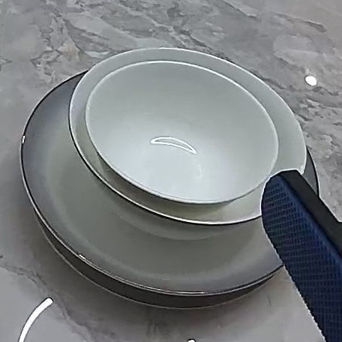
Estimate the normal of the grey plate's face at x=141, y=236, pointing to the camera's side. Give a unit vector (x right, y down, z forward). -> [0.29, -0.60, -0.74]
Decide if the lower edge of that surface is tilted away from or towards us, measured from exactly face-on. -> Towards.
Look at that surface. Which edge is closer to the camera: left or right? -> Left.
